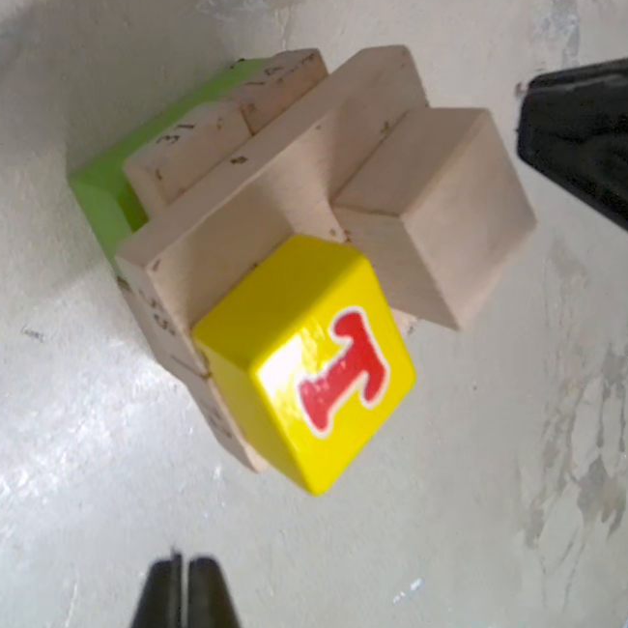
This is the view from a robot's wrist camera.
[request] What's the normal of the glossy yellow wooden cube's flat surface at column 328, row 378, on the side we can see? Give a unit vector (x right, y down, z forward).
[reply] (0.63, 0.25, -0.74)
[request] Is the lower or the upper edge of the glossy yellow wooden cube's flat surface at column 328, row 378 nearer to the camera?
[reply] the upper edge
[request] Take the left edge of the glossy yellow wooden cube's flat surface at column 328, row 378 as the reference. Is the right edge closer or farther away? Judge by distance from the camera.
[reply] farther away
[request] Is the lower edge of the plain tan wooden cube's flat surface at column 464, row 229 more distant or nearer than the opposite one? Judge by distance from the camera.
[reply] more distant
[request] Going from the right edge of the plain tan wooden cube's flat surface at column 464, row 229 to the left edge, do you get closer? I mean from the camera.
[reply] yes
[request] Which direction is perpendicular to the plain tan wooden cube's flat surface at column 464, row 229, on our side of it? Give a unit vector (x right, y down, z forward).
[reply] (0.64, 0.25, -0.73)
